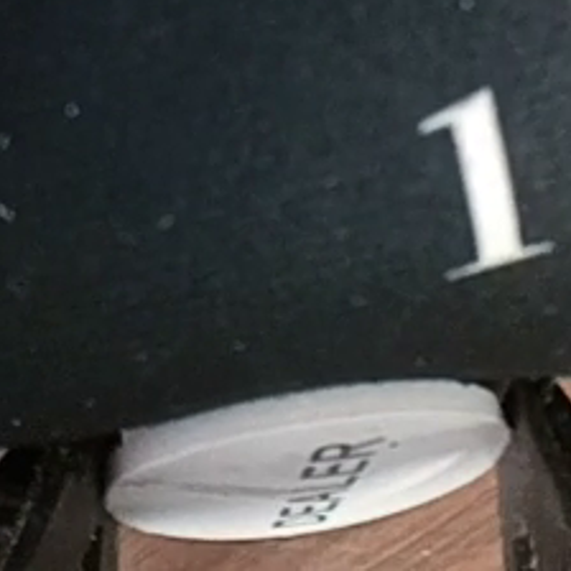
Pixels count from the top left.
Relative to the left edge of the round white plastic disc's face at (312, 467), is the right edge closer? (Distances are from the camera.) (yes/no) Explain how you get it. Normal (right, down, forward): x=0.12, y=0.80, z=-0.59
Result: no
